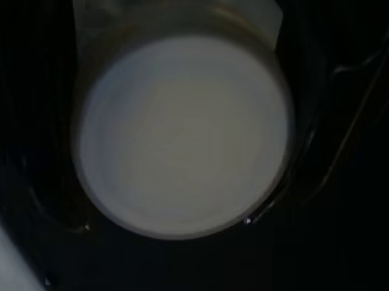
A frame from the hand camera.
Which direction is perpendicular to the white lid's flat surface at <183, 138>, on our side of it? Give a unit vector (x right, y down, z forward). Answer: x=0.13, y=0.22, z=-0.97
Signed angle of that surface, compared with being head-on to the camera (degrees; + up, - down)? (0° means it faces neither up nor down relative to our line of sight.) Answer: -12
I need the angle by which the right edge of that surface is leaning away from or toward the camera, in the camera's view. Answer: 6° away
